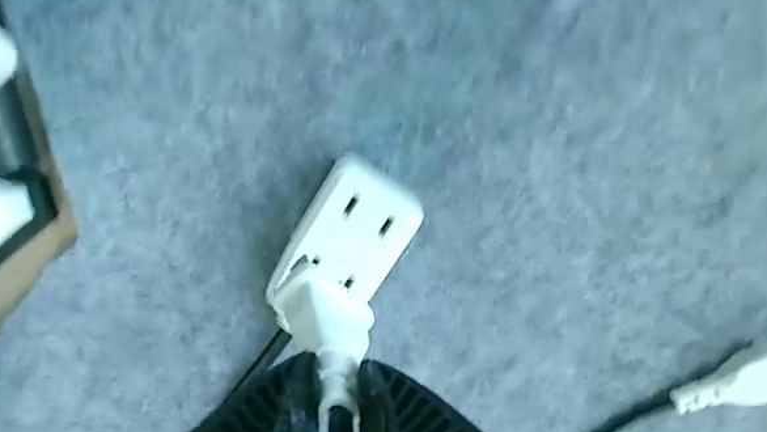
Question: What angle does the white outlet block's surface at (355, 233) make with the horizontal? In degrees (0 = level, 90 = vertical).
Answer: 1 deg

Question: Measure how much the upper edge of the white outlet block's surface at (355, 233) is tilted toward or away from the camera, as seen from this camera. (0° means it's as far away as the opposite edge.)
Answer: toward by 15 deg

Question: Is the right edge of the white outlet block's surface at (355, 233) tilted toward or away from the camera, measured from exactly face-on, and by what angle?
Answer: away by 3 deg

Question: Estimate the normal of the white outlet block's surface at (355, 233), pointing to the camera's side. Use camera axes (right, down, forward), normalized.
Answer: [0.10, 0.23, -0.97]

